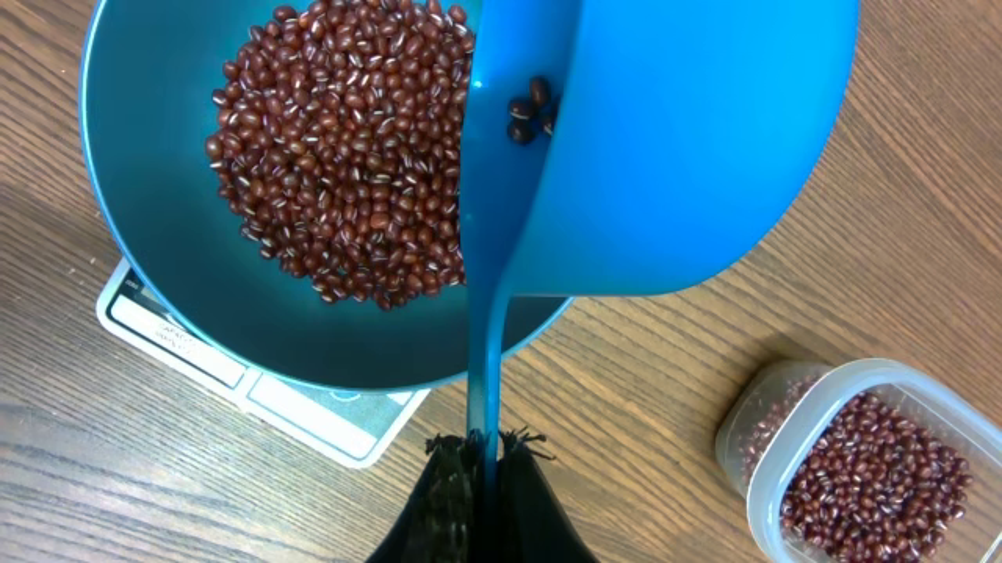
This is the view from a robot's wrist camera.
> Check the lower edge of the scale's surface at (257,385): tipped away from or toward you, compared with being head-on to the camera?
away
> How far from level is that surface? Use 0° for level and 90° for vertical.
6 deg
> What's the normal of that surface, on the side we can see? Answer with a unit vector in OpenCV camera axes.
[0.10, 0.23, -0.97]
